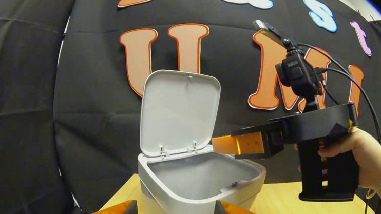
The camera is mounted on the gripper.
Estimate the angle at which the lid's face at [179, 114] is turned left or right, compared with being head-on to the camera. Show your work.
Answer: Normal (right, down, forward): (0.59, 0.22, -0.77)
Result: 34 deg right
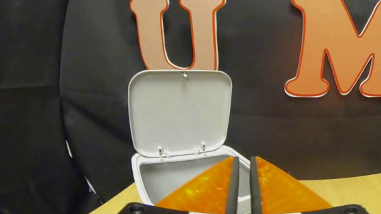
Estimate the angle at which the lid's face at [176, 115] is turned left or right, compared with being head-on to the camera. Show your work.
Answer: Normal (right, down, forward): (0.34, 0.38, -0.86)
Result: 18 deg right
